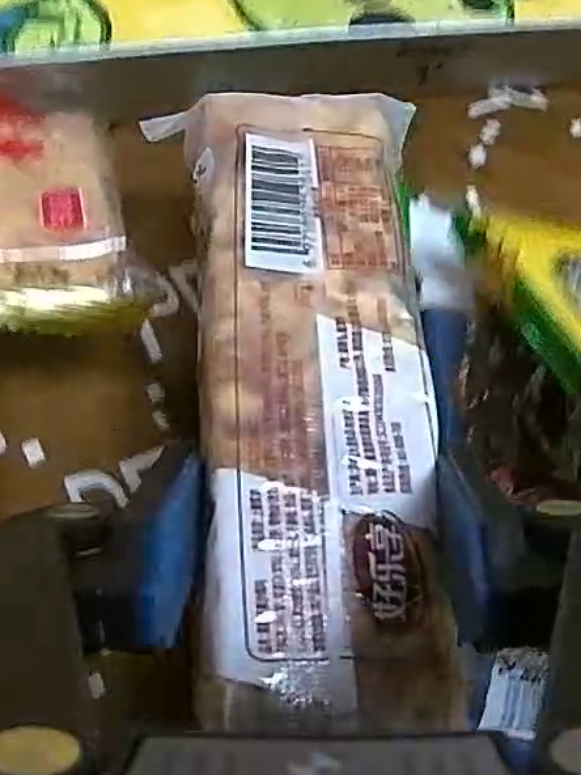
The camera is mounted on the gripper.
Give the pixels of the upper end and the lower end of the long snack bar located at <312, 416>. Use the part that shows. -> <297, 92> and <328, 737>
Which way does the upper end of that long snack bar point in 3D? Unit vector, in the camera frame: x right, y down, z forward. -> x=-0.03, y=-0.88, z=0.48
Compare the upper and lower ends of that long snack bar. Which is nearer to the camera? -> lower
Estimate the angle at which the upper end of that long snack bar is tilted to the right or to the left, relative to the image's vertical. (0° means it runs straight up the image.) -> left by 3°
